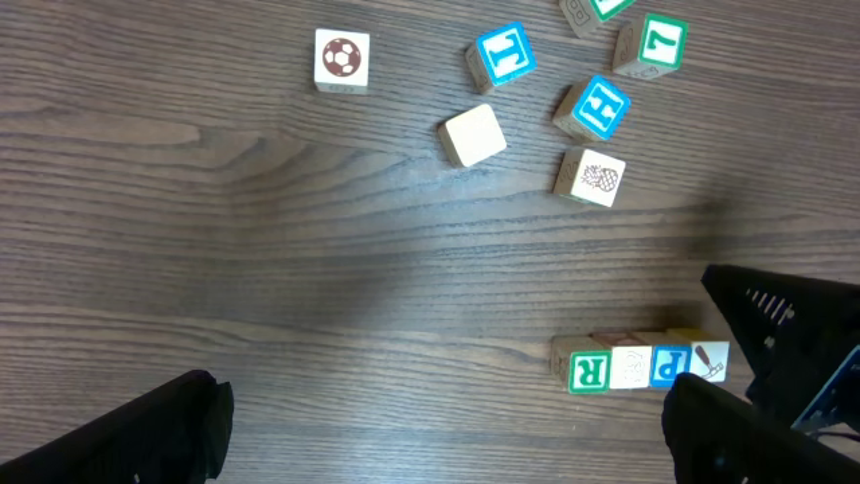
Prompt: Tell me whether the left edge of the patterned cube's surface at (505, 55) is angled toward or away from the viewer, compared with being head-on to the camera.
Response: Toward the viewer.

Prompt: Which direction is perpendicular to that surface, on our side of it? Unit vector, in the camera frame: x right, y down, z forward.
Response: (0.13, 0.15, -0.98)

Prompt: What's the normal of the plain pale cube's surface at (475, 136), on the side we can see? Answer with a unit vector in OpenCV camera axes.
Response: (0.13, 0.14, -0.98)

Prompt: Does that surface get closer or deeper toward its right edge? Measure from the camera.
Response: Deeper.

